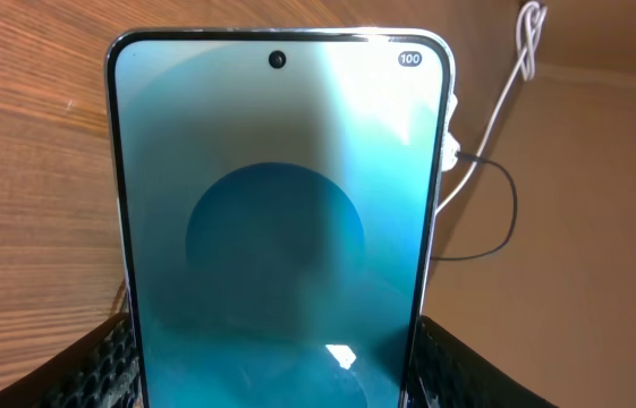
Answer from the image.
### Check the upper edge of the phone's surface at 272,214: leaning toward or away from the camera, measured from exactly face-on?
Toward the camera

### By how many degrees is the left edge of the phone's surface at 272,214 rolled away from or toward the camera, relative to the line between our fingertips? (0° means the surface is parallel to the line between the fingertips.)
1° away from the camera

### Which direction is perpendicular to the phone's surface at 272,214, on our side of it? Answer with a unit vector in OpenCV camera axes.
x=0.09, y=0.27, z=-0.96

